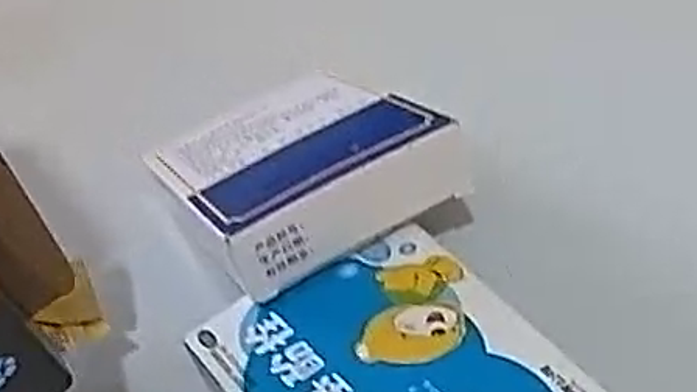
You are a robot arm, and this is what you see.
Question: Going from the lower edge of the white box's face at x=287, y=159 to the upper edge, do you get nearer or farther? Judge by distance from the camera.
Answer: Farther

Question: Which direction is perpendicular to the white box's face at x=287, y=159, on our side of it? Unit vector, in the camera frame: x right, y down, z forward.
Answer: (-0.31, -0.85, -0.43)

